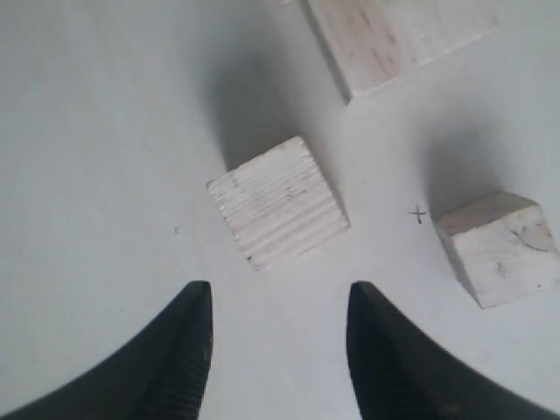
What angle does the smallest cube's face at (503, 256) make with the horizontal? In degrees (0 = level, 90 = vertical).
0 deg
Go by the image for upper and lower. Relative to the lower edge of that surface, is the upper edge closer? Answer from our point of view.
yes
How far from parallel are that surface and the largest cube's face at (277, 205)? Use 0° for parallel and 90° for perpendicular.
2 deg
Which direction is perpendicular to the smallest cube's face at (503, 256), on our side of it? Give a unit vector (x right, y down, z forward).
x=-0.12, y=0.18, z=-0.98
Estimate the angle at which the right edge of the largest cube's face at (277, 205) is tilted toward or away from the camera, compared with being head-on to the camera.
toward by 8 deg
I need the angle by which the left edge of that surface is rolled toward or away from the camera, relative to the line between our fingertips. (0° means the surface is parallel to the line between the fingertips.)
away by 8 deg
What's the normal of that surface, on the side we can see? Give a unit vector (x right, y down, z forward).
x=-0.13, y=0.14, z=-0.98
